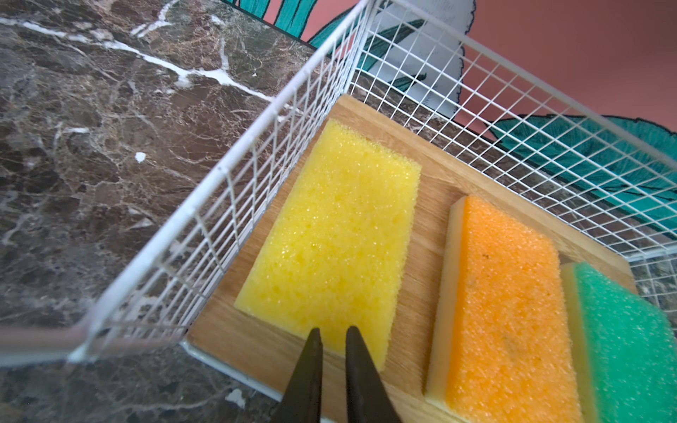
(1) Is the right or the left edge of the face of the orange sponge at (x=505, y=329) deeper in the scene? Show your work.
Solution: Normal (right, down, forward): x=0.30, y=-0.41, z=-0.86
Result: The right edge.
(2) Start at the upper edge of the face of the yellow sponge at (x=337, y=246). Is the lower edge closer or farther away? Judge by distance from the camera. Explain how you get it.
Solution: Normal (right, down, forward): x=0.28, y=-0.34, z=-0.90
Result: Closer.
